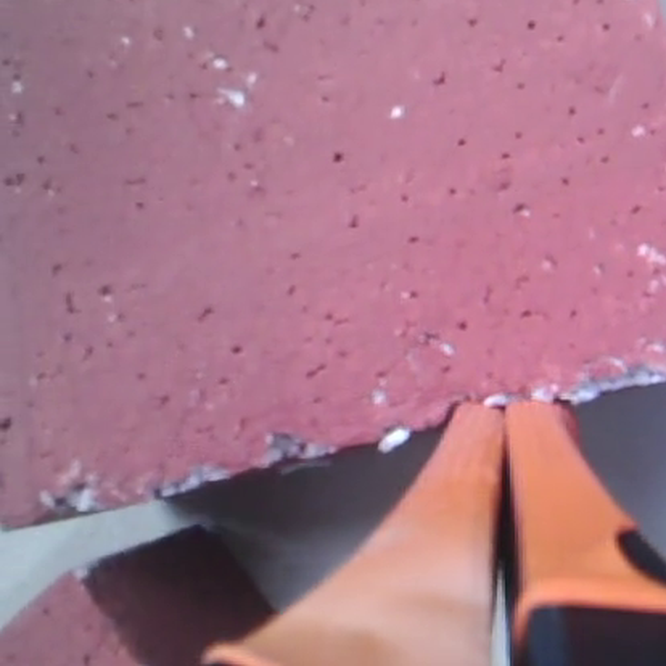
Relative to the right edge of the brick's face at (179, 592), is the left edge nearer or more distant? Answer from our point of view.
Nearer.
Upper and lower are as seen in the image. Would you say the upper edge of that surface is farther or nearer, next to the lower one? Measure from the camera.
Farther.
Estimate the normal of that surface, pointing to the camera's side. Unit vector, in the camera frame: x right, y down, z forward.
[0.76, -0.63, -0.15]
